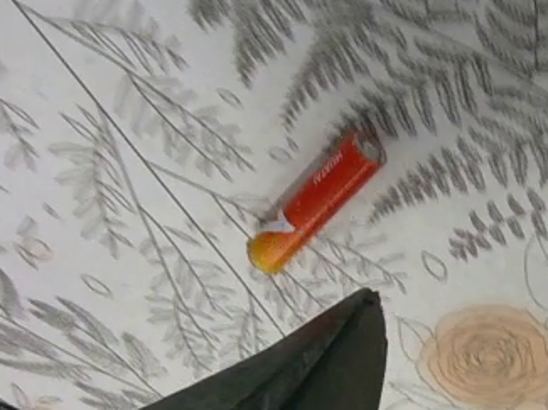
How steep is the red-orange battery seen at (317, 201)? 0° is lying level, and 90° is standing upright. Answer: 2°.
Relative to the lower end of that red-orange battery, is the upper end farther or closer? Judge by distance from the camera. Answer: Closer.
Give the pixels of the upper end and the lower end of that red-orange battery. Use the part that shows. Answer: (376, 138) and (255, 266)
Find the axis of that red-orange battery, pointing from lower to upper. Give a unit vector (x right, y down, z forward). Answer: (0.53, -0.62, -0.58)
